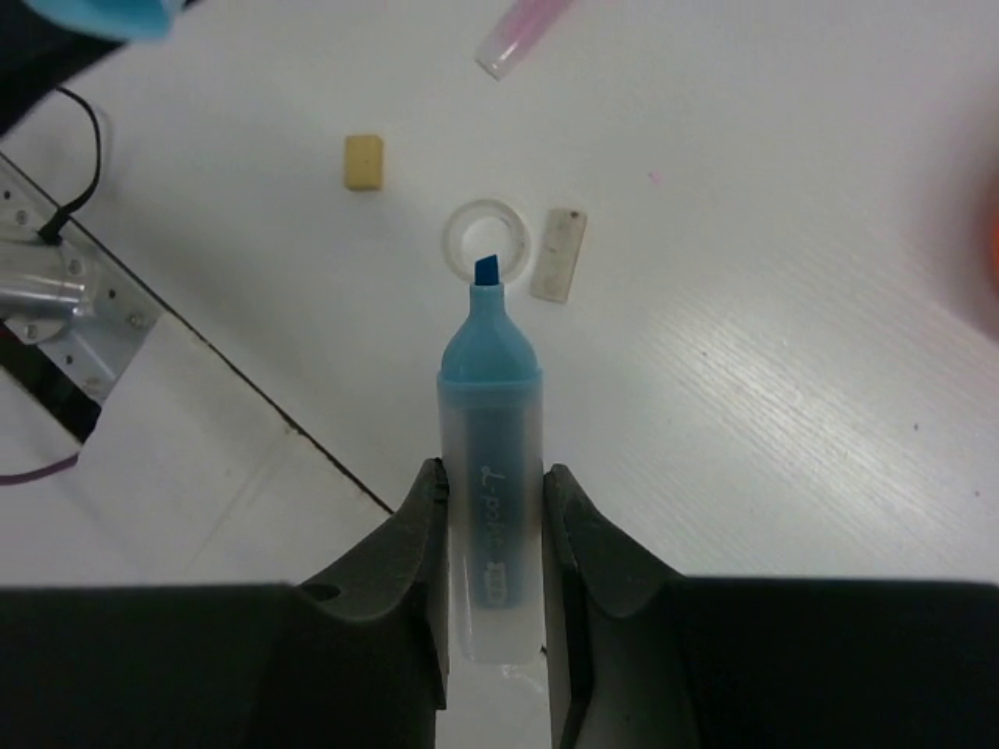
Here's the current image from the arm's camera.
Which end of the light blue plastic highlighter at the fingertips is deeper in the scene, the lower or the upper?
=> Lower
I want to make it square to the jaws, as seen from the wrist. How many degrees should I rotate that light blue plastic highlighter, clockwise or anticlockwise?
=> Turn it clockwise by 2 degrees
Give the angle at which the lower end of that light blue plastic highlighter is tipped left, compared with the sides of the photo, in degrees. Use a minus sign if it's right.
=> -3
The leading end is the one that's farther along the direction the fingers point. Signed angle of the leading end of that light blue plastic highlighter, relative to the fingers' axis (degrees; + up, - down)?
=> 60
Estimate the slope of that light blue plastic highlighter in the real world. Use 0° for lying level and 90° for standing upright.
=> 18 degrees
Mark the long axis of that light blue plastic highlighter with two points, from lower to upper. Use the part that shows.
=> column 503, row 664 and column 481, row 257
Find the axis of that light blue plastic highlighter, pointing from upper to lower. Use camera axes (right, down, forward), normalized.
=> (0.04, 0.95, 0.30)
